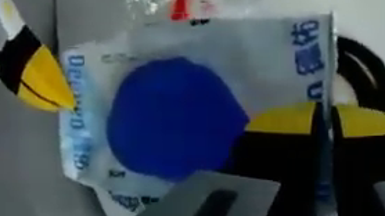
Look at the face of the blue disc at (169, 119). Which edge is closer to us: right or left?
right

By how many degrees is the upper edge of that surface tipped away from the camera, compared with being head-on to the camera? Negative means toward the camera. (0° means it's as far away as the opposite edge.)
4

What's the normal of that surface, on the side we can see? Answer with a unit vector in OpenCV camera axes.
(-0.56, -0.08, -0.83)

